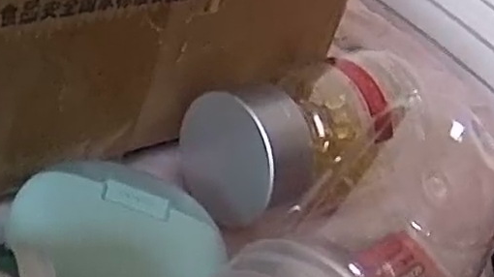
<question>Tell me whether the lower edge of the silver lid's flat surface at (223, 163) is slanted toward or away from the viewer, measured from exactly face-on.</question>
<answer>Away from the viewer</answer>
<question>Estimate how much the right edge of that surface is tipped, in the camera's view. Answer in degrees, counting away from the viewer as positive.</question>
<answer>-42</answer>
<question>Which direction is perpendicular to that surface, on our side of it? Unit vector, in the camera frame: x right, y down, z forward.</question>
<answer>[-0.63, 0.17, -0.76]</answer>
